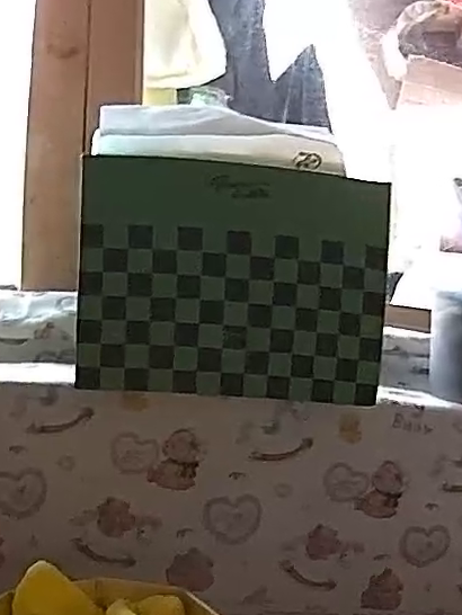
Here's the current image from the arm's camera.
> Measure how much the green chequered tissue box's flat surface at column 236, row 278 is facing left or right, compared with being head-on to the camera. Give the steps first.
Normal (right, down, forward): x=0.15, y=0.04, z=-0.99
Result: 9 degrees right
